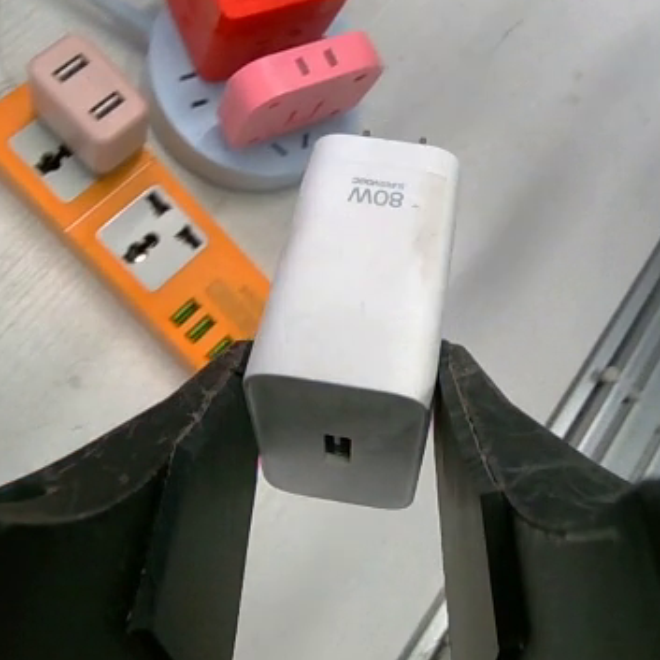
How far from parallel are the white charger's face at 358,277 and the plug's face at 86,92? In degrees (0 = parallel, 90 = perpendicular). 31 deg
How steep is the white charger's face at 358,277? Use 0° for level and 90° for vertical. 33 deg
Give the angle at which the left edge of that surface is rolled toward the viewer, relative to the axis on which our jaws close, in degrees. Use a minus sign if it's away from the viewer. 2
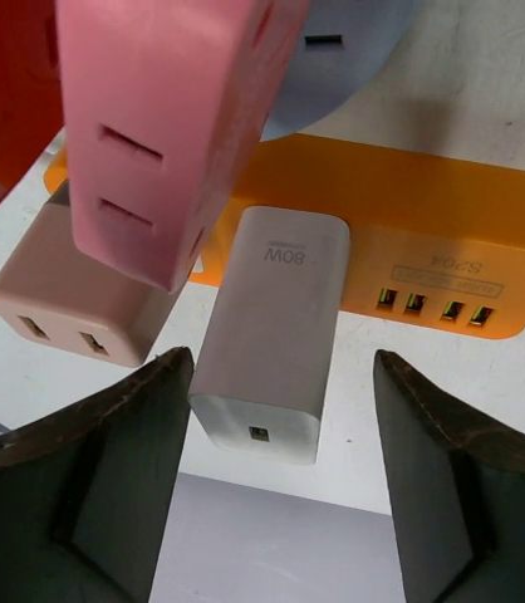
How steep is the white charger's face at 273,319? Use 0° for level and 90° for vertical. 85 deg
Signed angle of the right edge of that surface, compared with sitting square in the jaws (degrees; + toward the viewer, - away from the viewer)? 2
